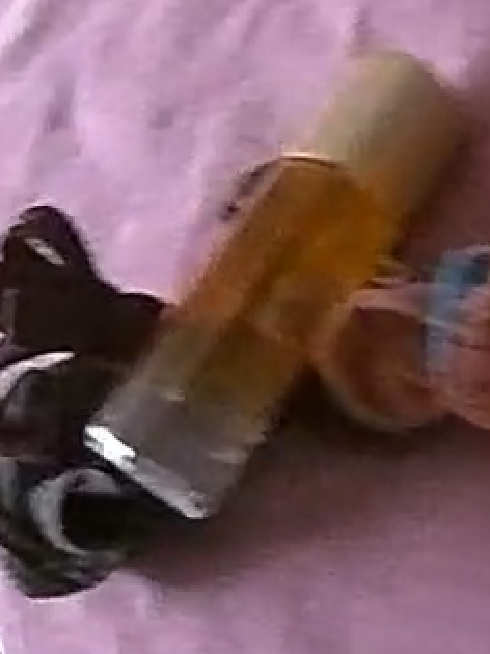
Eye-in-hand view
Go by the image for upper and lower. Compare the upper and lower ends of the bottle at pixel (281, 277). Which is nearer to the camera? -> Lower.
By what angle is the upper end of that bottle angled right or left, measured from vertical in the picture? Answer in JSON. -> {"direction": "right", "degrees": 34}
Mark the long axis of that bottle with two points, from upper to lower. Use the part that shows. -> (428, 70) and (142, 490)
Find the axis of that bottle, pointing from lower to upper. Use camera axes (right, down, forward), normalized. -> [0.56, -0.82, 0.11]
